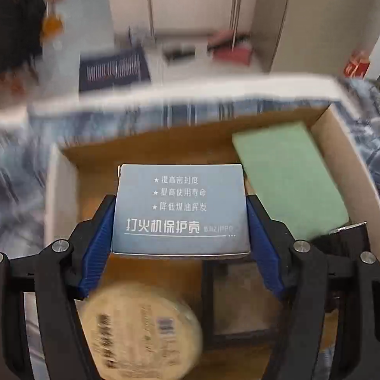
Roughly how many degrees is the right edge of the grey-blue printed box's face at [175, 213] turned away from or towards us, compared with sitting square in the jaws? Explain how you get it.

Normal (right, down, forward): x=0.05, y=-0.35, z=-0.94
Line between the fingertips: x=1.00, y=0.00, z=0.05
Result: 0°

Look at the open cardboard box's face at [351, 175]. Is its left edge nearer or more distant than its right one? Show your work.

Normal (right, down, forward): x=-0.97, y=0.18, z=-0.16
Result: More distant

